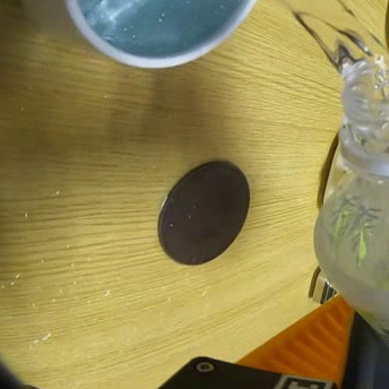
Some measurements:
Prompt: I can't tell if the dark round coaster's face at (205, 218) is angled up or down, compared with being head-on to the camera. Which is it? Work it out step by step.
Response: Normal (right, down, forward): x=0.63, y=0.37, z=-0.68
Result: down

